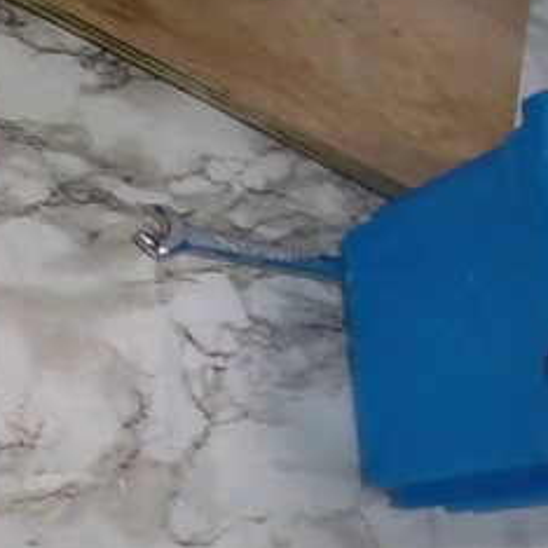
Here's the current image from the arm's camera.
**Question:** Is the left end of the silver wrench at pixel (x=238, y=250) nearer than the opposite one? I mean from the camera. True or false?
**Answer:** true

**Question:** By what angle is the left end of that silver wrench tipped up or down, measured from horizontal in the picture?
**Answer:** 12° up

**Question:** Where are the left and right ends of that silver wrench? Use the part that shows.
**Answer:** (x=136, y=229) and (x=346, y=273)

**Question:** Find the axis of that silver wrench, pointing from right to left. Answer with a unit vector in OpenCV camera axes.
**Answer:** [-0.76, -0.19, -0.62]

